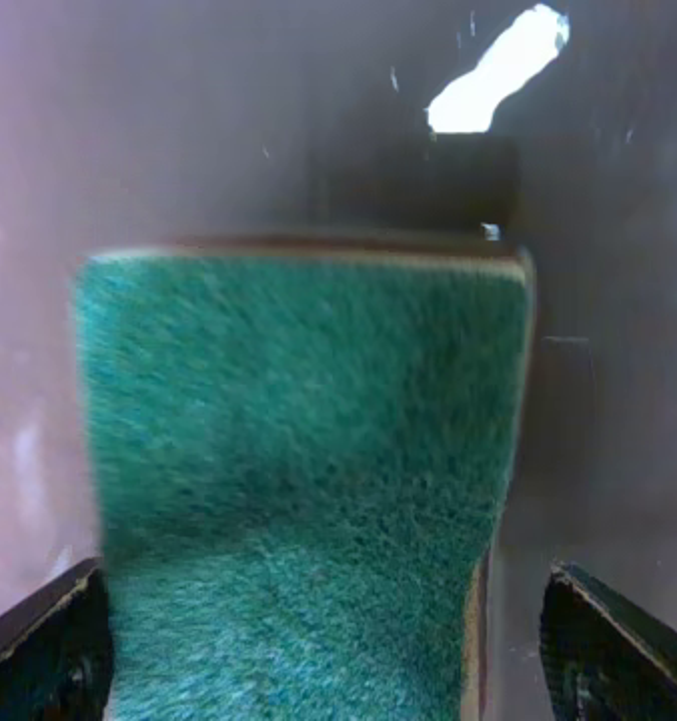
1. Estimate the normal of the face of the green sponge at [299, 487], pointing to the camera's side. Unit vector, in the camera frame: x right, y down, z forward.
(-0.06, 0.20, -0.98)
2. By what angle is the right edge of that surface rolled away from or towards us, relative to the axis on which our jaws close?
Towards by 4°
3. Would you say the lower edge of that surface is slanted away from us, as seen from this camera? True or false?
True
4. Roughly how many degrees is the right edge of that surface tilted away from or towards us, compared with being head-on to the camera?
Towards by 7°
